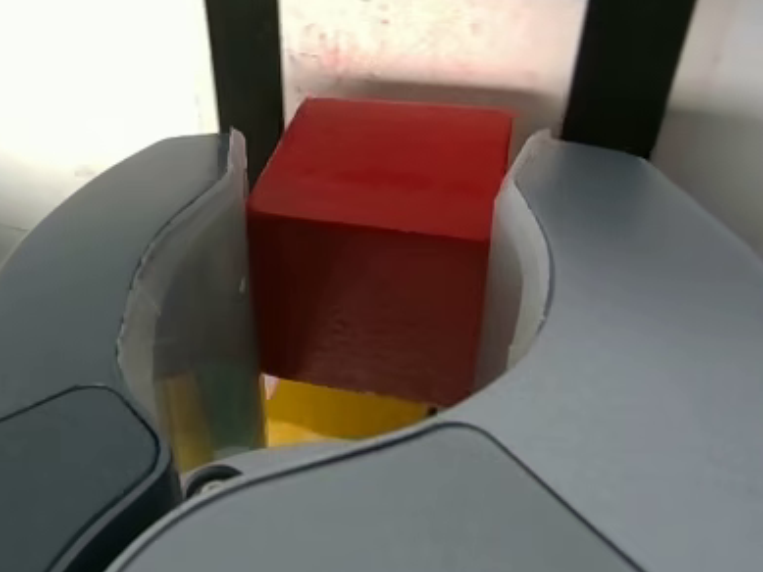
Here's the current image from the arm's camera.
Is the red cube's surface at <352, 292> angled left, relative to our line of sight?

yes

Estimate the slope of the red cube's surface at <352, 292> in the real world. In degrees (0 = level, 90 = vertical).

7°

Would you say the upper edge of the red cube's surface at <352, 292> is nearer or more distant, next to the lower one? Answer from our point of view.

nearer

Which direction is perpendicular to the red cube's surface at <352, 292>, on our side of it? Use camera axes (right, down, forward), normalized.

(-0.19, 0.59, -0.79)

